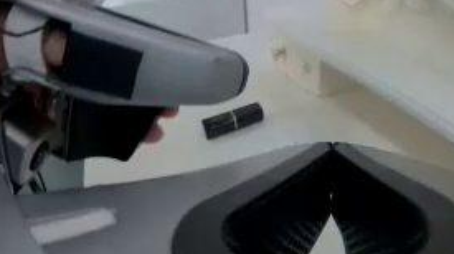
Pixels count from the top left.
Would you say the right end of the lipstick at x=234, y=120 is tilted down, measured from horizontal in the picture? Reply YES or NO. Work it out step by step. Ends: right x=263, y=110; left x=204, y=130
Result: NO
